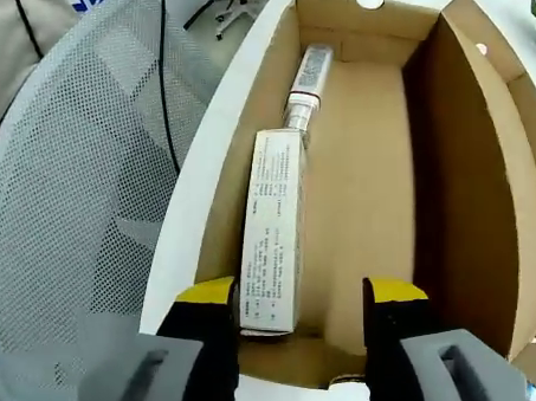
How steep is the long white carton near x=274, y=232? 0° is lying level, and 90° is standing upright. 1 degree.
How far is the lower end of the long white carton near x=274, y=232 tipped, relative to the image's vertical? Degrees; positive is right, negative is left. -2
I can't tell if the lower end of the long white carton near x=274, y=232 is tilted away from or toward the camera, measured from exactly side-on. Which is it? Toward.
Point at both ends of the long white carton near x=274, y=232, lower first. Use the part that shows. x=271, y=336 and x=279, y=128
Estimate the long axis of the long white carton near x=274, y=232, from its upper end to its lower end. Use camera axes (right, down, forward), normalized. x=-0.06, y=0.94, z=-0.33
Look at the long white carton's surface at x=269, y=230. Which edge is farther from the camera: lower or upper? Upper.
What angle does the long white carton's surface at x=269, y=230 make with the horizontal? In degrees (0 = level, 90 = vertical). 1 degree.
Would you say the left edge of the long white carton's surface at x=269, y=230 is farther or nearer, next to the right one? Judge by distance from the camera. Farther.
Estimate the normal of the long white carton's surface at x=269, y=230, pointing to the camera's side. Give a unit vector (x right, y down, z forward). x=-0.19, y=-0.34, z=-0.92
